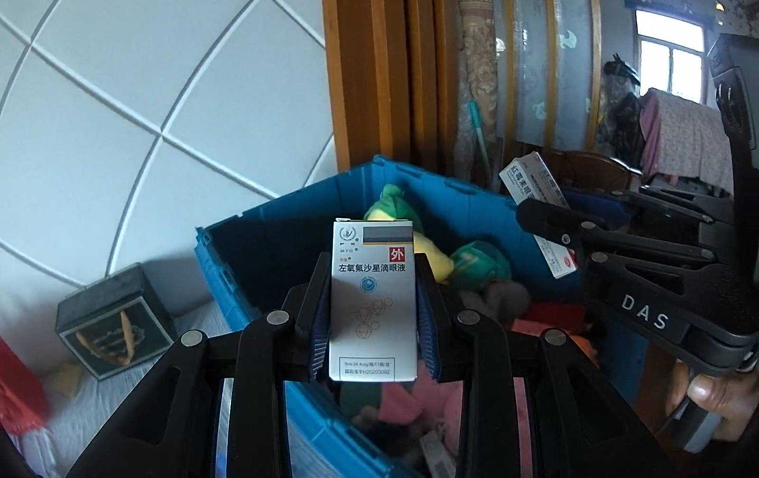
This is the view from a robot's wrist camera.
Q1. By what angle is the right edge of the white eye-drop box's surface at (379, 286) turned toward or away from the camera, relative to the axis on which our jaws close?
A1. 1° toward the camera.

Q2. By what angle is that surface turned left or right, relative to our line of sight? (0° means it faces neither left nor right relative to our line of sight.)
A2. 1° right.

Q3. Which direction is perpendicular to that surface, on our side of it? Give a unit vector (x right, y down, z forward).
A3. (0.02, -0.27, -0.96)

